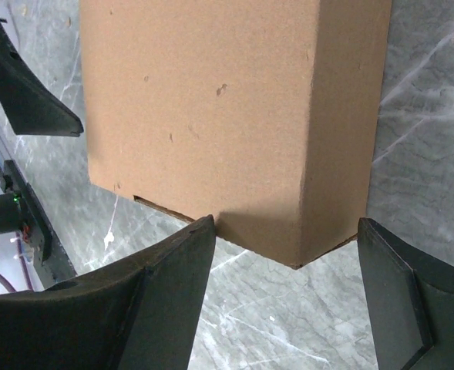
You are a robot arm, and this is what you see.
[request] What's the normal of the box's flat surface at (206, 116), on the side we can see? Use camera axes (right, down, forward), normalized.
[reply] x=-0.74, y=0.12, z=-0.66
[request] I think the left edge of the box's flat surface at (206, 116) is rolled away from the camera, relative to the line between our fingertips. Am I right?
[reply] Yes
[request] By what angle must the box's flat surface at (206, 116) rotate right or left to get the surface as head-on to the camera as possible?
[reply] Turn it 51 degrees right
